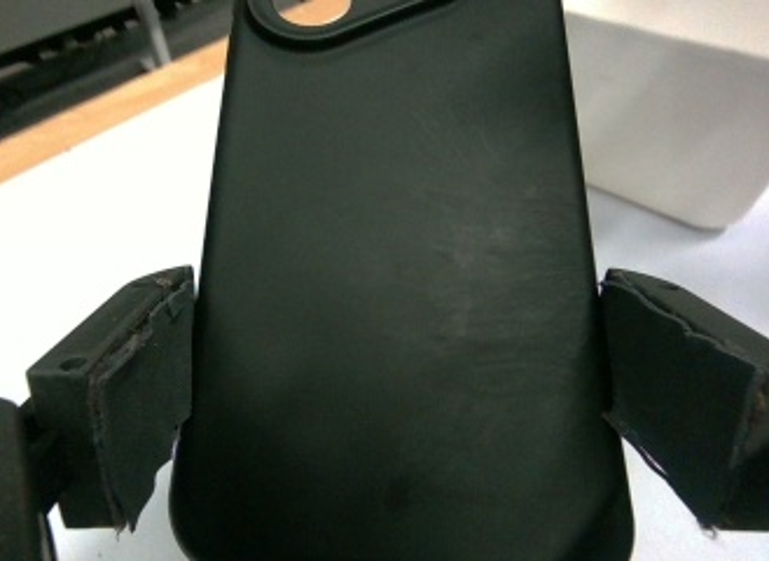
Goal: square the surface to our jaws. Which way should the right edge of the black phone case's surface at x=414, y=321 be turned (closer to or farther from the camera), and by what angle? 0°.
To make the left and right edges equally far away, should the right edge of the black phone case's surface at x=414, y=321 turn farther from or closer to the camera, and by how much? Turn it 7° closer to the camera.
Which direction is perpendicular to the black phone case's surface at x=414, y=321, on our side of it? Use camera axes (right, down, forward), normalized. [0.07, -0.19, -0.98]
